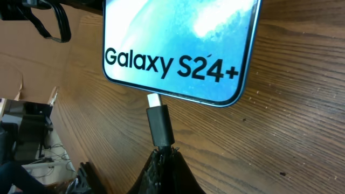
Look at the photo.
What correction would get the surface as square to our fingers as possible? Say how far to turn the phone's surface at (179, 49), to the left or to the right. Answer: Turn it right by 29 degrees.
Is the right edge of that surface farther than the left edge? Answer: No.
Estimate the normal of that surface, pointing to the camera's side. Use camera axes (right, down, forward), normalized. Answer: [-0.46, 0.13, -0.88]
